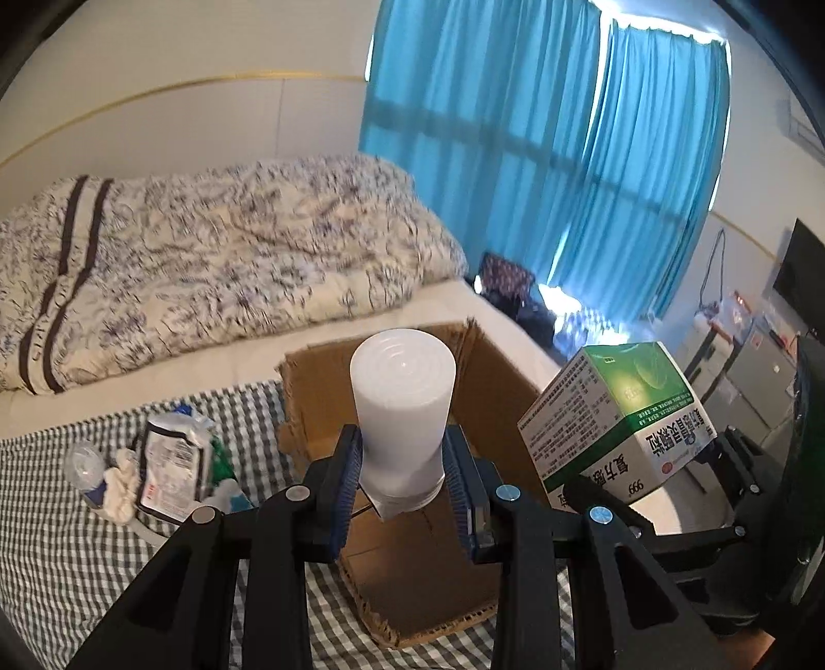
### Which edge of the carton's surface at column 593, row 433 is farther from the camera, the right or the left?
Left.

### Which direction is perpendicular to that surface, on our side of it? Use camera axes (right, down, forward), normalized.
[-0.93, -0.01, -0.37]

